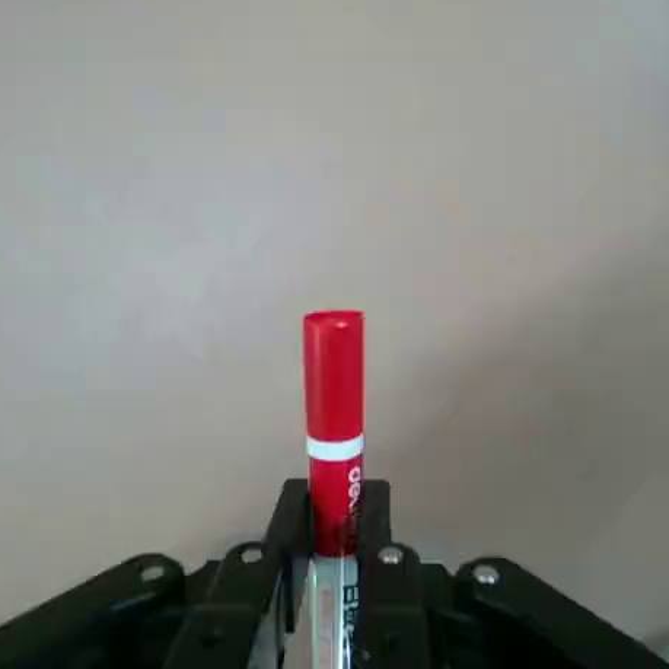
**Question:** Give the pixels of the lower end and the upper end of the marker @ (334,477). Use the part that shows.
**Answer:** (334,668) and (334,311)

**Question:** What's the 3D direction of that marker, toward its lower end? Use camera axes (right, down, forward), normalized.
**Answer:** x=0.00, y=0.97, z=0.23

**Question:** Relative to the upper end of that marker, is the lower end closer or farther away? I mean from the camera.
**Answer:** farther away

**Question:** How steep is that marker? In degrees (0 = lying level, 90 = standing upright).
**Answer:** 8 degrees

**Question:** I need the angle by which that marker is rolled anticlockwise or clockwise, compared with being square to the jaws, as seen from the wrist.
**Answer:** 1 degree clockwise

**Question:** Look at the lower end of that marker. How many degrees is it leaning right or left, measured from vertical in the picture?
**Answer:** 0 degrees

